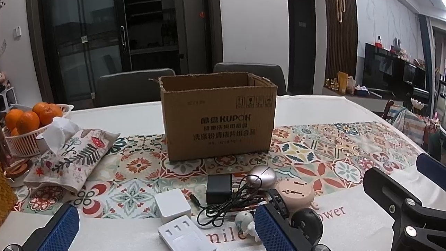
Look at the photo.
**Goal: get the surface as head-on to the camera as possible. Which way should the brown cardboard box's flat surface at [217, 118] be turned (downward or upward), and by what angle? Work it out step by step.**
Normal (right, down, forward): (0.28, 0.42, -0.86)
Result: Turn it upward by 24 deg

